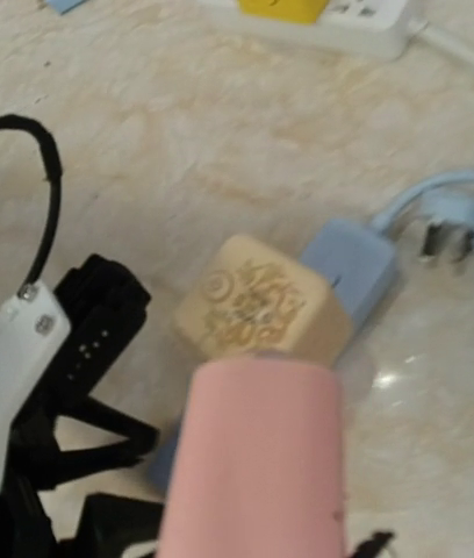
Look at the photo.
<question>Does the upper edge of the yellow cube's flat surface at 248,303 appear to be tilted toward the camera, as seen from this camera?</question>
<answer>no</answer>
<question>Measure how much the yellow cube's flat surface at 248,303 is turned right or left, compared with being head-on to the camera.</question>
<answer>22 deg left</answer>
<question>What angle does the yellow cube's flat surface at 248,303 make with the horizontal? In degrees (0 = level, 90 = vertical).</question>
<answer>1 deg</answer>
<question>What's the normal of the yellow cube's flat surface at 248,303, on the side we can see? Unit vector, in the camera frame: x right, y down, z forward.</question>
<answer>[-0.37, -0.37, -0.85]</answer>
